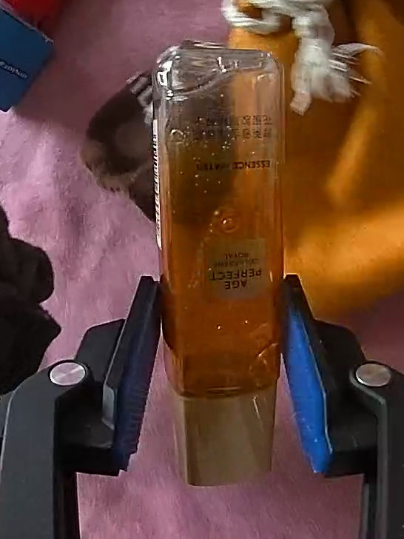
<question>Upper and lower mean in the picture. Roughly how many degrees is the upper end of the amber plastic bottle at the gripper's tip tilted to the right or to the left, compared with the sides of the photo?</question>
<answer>left by 1°</answer>
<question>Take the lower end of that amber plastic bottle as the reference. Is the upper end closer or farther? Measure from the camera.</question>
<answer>closer</answer>
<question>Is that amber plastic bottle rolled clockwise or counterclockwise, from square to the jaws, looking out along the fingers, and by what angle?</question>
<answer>CCW by 1°</answer>
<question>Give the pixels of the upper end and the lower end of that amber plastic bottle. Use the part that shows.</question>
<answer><215, 43> and <223, 484></answer>
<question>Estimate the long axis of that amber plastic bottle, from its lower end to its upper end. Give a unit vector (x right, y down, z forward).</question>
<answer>(-0.02, -0.95, -0.31)</answer>
